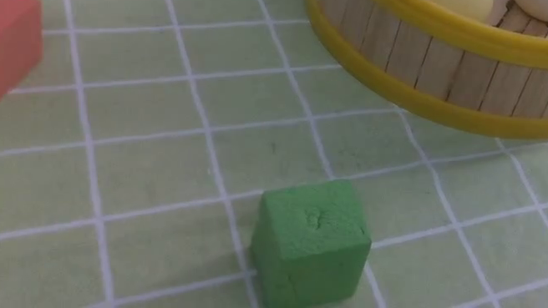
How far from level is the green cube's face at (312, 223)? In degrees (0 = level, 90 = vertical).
0°
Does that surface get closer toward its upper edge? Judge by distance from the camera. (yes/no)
no
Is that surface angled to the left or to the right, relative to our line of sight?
right
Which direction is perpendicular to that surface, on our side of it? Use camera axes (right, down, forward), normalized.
(0.15, -0.66, -0.74)
